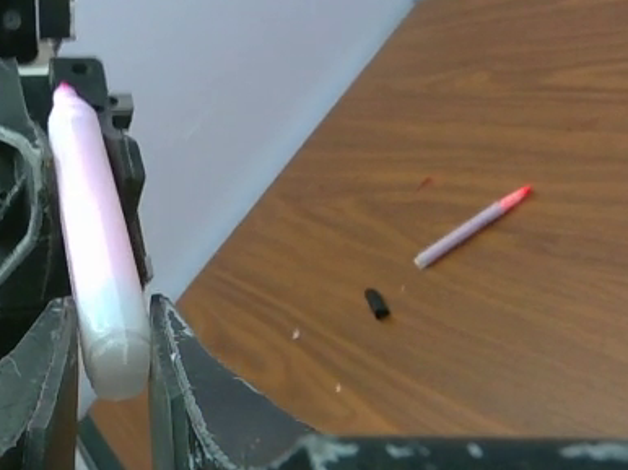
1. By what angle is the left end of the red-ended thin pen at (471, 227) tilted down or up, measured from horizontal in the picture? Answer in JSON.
{"direction": "down", "degrees": 34}
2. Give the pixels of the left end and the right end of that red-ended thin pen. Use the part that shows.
(415, 264) and (530, 187)
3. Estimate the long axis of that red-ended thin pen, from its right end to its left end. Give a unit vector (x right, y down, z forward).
x=-0.79, y=0.60, z=0.12
